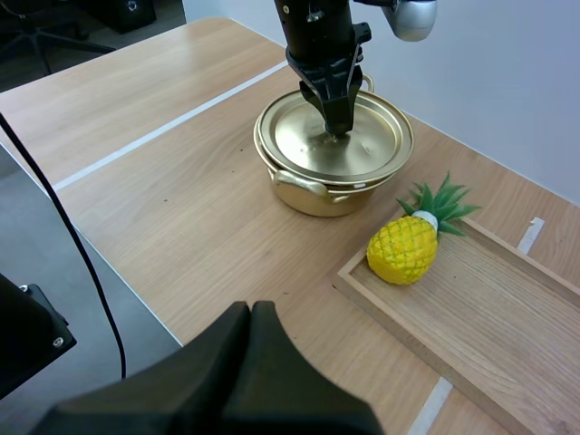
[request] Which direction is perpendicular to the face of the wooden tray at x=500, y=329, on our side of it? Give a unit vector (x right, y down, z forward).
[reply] [0.06, -0.59, -0.80]
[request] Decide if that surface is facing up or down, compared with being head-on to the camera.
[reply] up
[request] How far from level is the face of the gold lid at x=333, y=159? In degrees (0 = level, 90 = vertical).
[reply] 1°
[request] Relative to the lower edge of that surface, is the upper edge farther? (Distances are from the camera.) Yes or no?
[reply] yes
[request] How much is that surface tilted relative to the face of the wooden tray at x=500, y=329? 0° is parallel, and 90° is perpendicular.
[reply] 1°
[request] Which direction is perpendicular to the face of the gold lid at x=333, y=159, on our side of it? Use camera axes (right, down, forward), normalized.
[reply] [0.06, -0.61, -0.79]
